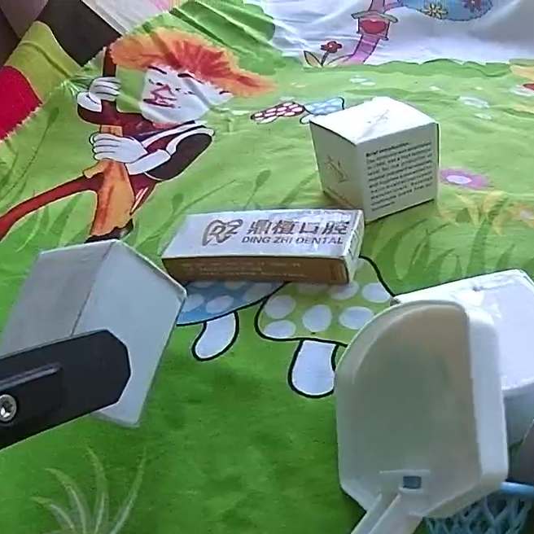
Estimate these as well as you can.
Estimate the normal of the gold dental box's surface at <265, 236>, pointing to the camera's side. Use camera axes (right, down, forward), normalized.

x=-0.25, y=-0.71, z=-0.65

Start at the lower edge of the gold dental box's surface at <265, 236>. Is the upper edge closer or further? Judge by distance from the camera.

further

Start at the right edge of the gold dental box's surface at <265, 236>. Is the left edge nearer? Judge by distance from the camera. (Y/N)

N

